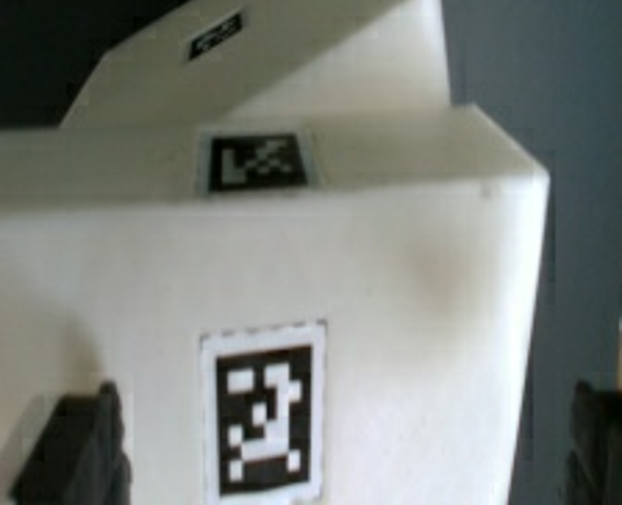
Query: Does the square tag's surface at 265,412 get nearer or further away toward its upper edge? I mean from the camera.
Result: nearer
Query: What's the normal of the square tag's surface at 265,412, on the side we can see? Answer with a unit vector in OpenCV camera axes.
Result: (0.16, 0.43, -0.89)
